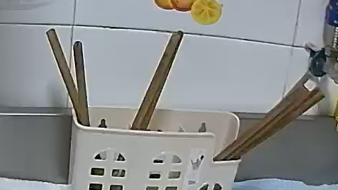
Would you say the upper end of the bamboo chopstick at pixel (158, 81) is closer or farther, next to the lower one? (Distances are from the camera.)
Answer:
Closer.
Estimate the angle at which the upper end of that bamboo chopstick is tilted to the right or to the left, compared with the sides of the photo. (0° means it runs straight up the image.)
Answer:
Right by 23°.
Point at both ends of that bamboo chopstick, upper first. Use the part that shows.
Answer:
(178, 30) and (136, 131)
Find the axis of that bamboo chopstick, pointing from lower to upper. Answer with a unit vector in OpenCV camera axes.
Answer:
x=0.38, y=-0.87, z=-0.30
